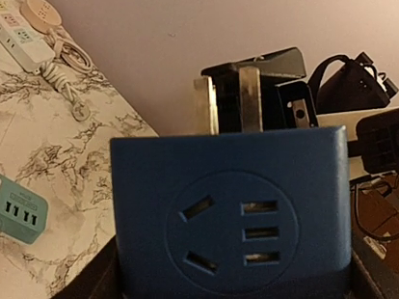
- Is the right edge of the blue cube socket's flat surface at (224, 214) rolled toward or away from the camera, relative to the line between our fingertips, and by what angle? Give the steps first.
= Normal (right, down, forward): x=-0.11, y=0.03, z=-0.99
Line between the fingertips: x=0.99, y=0.00, z=-0.12
Result: 0°.
